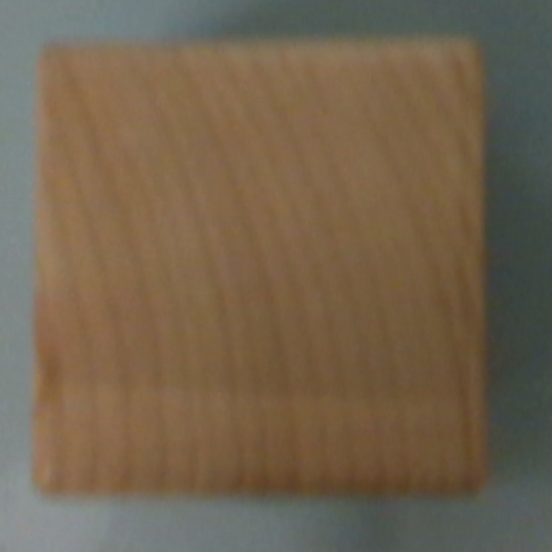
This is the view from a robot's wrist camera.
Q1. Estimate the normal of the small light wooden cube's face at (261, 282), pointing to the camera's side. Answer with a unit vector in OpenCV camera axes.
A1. (-0.05, 0.08, -1.00)

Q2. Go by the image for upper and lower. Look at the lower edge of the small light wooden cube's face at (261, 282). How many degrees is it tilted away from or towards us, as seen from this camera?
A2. 5° away from us

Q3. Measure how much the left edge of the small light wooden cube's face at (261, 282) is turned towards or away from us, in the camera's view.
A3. 4° away from us

